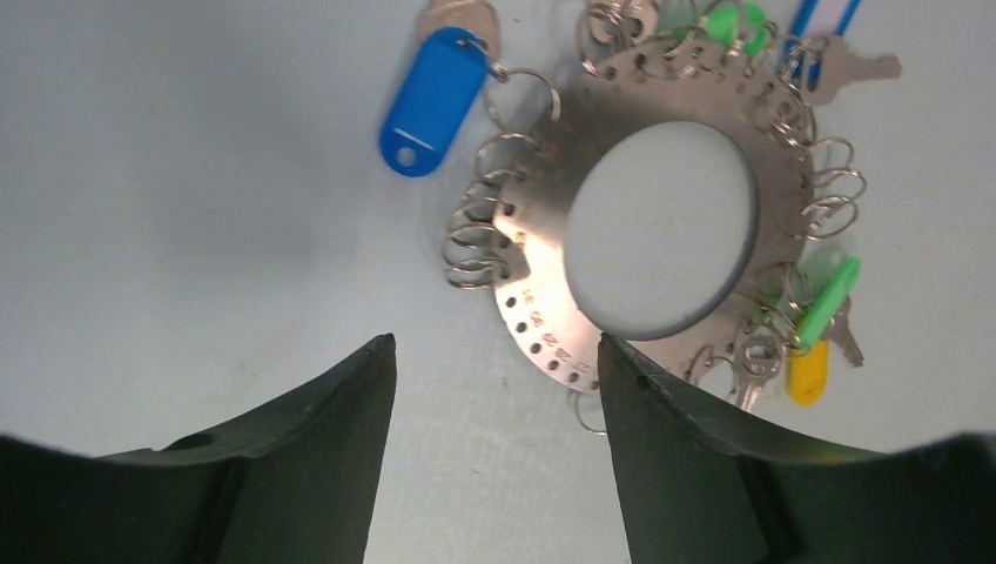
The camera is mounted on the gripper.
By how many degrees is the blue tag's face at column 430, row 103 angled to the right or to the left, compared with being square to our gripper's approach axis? 14 degrees right
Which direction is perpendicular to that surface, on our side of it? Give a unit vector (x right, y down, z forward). [0.20, 0.32, -0.92]
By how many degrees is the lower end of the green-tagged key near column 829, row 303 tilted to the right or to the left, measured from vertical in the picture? 34 degrees left
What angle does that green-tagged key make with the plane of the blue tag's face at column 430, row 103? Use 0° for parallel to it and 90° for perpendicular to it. 5 degrees
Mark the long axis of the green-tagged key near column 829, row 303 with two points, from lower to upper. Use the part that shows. column 801, row 346 and column 859, row 258
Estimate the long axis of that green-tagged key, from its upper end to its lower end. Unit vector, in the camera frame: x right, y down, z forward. [-0.51, 0.86, 0.10]
